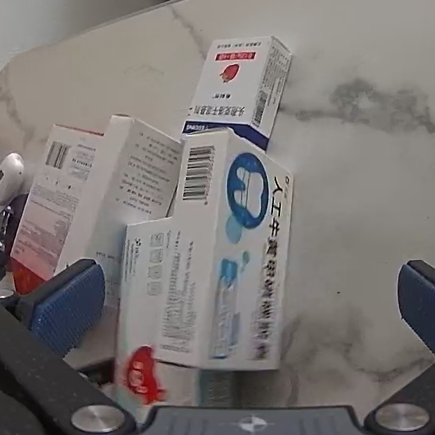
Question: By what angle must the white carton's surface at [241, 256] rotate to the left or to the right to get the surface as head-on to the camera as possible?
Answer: Turn it left by 54 degrees

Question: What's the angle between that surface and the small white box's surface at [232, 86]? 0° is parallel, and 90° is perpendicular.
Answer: 90 degrees

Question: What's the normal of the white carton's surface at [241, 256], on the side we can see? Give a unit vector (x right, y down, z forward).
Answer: x=0.78, y=0.03, z=-0.63

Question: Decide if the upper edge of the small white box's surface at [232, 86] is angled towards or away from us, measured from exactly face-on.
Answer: Away

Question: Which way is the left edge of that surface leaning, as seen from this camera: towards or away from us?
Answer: Away

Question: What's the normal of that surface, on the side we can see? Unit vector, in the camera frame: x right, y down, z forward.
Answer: x=-0.60, y=-0.25, z=-0.76

